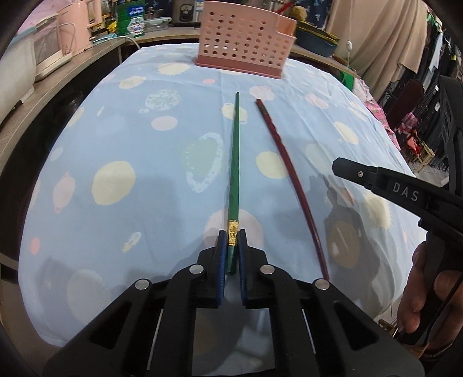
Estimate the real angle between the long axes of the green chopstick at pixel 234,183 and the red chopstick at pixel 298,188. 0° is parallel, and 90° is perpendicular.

13°

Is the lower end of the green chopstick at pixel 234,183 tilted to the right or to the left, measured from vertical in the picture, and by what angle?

to the left by 2°

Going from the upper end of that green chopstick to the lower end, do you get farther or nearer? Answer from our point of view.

nearer

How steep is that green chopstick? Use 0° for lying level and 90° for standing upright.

1°

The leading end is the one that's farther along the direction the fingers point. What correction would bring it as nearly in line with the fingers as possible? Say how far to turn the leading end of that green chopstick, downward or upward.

turn it downward by 41°

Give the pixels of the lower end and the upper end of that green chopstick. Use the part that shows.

231,274 and 237,92

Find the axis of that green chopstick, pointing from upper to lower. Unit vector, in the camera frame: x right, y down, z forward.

x=-0.04, y=0.84, z=-0.55

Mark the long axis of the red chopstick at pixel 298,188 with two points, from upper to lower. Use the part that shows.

256,99 and 327,281

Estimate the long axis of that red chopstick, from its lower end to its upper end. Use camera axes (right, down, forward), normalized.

x=-0.18, y=-0.85, z=0.49

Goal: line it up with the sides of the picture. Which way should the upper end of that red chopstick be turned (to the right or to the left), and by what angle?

turn it to the right by 21°

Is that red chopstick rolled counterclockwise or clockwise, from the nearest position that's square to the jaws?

counterclockwise

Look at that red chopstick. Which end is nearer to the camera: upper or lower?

the lower end

